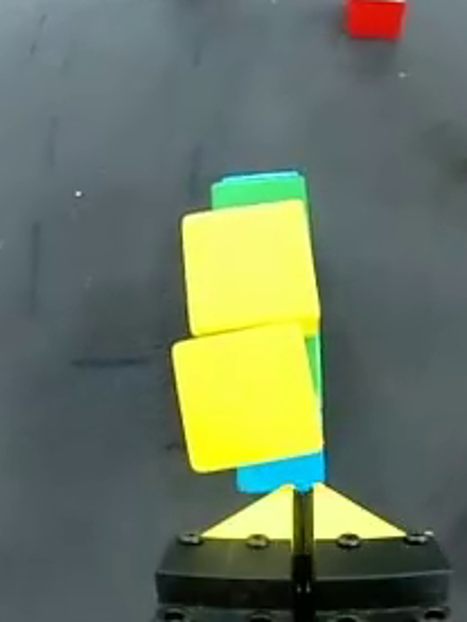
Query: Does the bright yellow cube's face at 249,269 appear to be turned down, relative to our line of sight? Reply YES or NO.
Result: NO
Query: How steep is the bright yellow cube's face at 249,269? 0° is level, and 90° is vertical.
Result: 2°
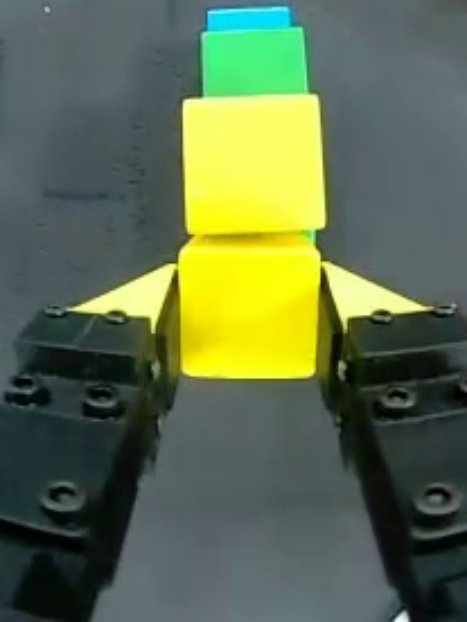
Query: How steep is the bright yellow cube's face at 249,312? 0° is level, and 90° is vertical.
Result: 9°
